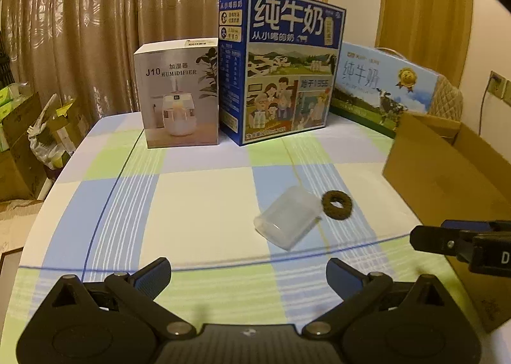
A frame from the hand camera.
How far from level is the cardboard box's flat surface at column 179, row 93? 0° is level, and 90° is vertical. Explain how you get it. Normal (right, down, forward): (0.13, 0.62, -0.77)
Up: (0.07, -0.77, -0.63)
Result: 89°.
